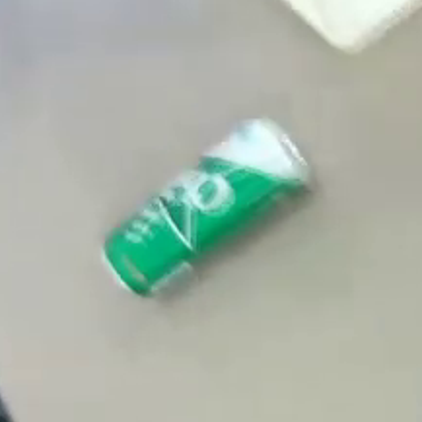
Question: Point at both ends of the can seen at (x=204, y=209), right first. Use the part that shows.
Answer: (x=292, y=142) and (x=118, y=279)

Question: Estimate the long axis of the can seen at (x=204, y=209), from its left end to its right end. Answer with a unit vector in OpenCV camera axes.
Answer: (0.77, -0.60, -0.21)

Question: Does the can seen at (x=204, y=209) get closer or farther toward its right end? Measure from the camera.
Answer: closer

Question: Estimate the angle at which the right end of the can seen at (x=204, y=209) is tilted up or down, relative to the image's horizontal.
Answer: 38° up

